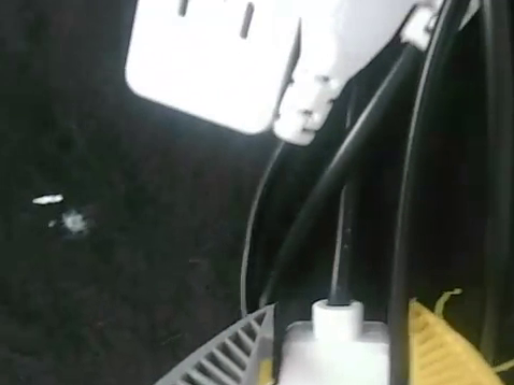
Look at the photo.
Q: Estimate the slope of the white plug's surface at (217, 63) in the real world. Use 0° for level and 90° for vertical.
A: 4°
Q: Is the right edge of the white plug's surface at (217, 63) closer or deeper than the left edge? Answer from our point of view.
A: closer
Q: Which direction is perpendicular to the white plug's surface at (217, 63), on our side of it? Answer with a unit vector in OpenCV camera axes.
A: [-0.22, 0.29, -0.93]
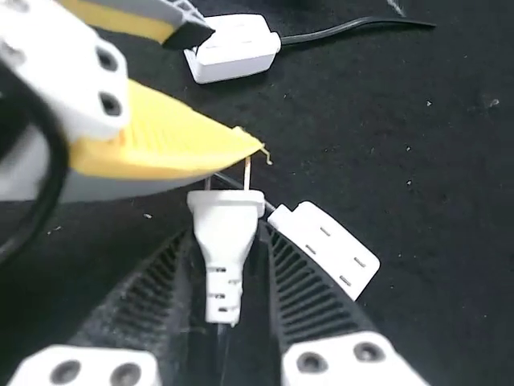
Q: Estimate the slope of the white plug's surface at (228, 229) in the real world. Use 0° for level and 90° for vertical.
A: 12°
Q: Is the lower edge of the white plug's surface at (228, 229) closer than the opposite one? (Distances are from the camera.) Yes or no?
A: yes
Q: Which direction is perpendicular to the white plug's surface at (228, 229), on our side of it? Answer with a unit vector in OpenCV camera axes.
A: [0.00, -0.26, -0.97]
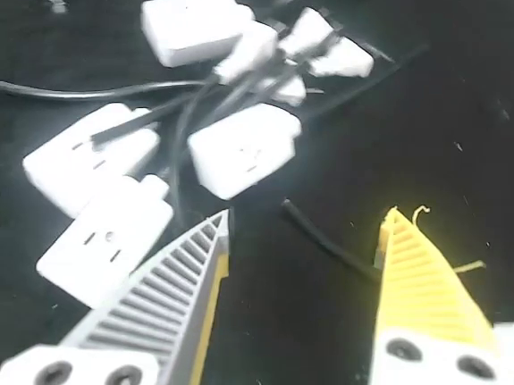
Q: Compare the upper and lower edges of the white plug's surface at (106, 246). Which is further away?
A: the upper edge
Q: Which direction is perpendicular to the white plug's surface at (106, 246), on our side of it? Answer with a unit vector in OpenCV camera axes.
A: [0.25, -0.29, -0.92]
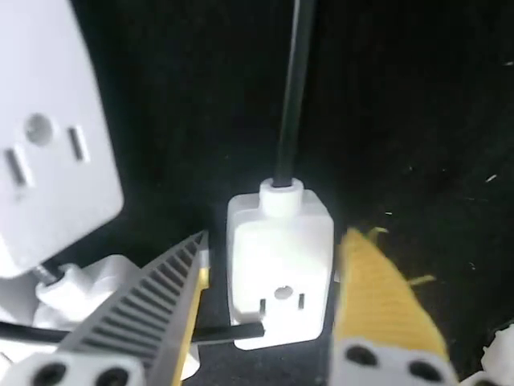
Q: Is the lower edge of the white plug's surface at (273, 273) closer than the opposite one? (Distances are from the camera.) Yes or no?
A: no
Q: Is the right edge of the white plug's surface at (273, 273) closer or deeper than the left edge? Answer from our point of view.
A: deeper
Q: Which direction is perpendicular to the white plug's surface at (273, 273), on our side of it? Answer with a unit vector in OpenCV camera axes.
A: [0.11, 0.49, -0.87]
